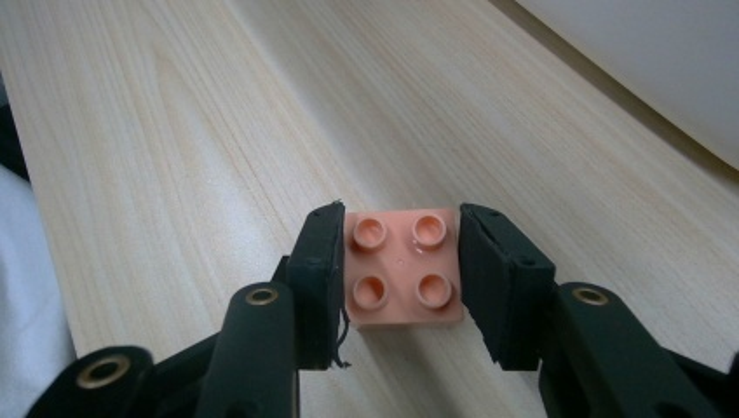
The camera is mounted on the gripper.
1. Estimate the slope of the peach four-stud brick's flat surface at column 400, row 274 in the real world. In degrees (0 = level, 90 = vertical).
3 deg
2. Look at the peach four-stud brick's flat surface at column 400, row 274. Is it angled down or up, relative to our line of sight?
Up
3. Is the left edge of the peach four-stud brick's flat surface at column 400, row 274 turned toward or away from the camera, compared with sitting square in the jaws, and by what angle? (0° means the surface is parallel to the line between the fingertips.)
4 deg away
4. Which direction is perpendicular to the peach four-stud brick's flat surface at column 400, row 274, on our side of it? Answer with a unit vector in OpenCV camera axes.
x=-0.06, y=-0.32, z=-0.94
